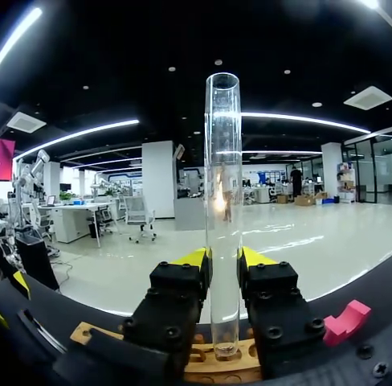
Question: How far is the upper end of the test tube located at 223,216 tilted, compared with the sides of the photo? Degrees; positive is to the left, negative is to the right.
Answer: 0

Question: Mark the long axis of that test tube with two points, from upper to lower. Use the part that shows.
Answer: 225,73 and 224,356

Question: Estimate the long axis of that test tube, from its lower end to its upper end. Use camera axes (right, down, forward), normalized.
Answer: [0.01, -1.00, 0.00]

